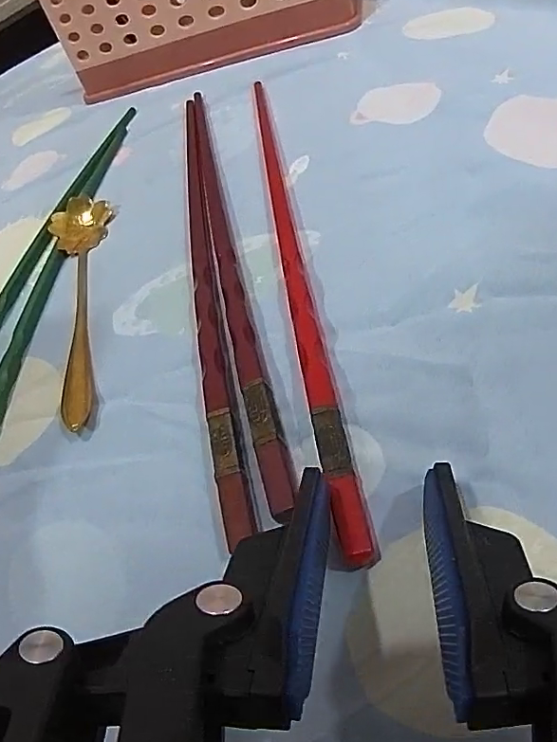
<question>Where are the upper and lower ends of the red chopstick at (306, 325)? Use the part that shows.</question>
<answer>(257, 81) and (363, 567)</answer>
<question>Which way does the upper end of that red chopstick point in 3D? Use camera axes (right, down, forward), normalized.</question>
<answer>[-0.13, -0.77, 0.63]</answer>
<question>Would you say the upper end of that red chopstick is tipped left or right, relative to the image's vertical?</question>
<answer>left</answer>
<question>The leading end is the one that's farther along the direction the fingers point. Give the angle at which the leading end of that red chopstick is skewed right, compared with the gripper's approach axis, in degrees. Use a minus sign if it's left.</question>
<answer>-17</answer>
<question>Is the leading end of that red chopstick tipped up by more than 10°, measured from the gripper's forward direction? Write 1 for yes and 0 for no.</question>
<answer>1</answer>
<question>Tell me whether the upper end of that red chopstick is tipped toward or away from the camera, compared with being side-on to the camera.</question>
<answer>away from the camera</answer>
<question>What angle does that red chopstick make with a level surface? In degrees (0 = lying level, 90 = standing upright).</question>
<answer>1°</answer>
